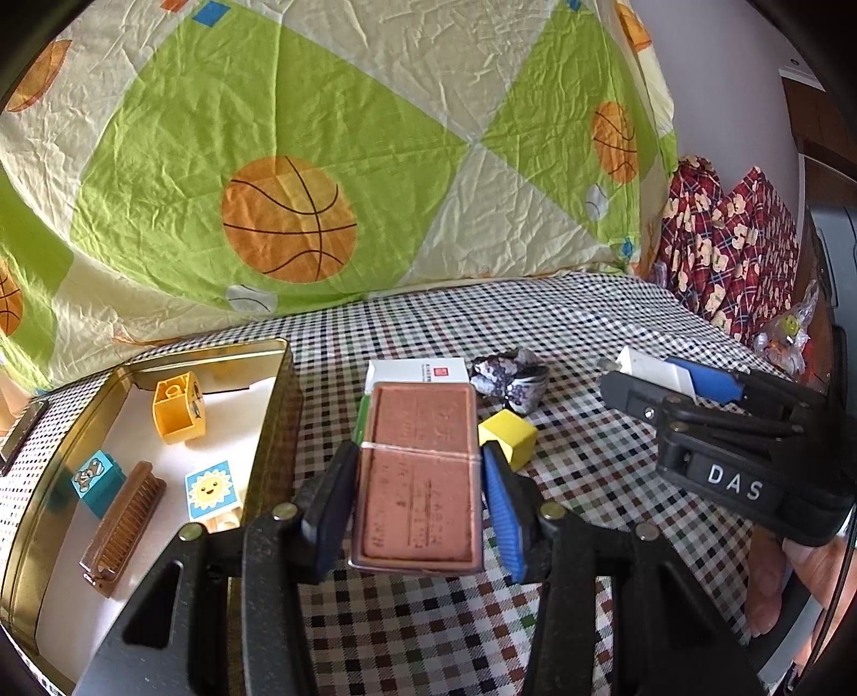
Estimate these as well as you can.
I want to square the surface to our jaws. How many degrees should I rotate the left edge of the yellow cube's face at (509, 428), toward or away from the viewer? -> turn it toward the viewer by 4°
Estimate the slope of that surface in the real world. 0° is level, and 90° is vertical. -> 1°
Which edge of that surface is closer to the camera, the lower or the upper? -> the lower edge
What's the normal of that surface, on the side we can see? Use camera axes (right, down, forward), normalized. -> [-0.04, -0.87, -0.49]
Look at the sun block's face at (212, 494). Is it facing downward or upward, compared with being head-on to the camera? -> upward
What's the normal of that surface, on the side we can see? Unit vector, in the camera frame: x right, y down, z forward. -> [-0.04, -0.87, -0.50]
